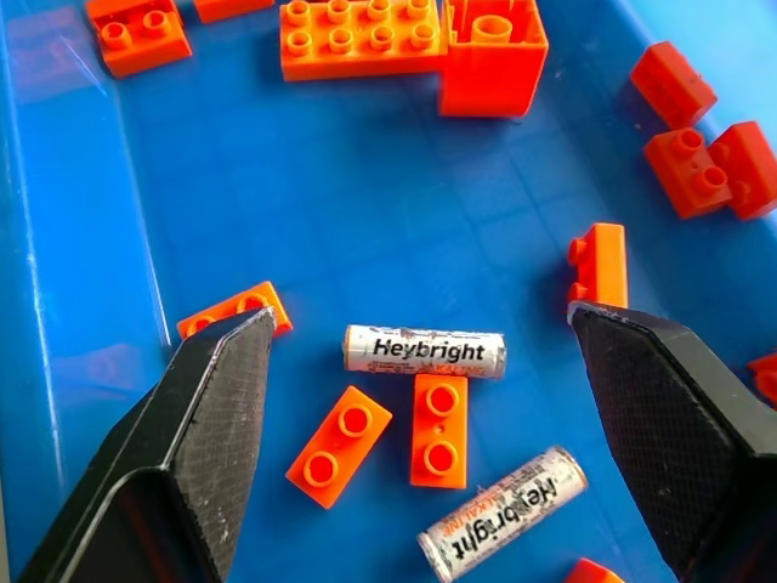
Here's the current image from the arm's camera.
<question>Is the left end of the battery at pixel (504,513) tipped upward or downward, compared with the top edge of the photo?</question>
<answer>downward</answer>
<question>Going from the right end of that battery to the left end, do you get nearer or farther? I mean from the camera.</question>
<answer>nearer</answer>
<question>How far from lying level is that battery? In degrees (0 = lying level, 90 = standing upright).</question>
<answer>1 degree</answer>
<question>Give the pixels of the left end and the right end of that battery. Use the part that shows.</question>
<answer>(430,562) and (577,464)</answer>
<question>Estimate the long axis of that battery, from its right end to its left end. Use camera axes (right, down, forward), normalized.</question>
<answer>x=-0.86, y=0.46, z=-0.19</answer>
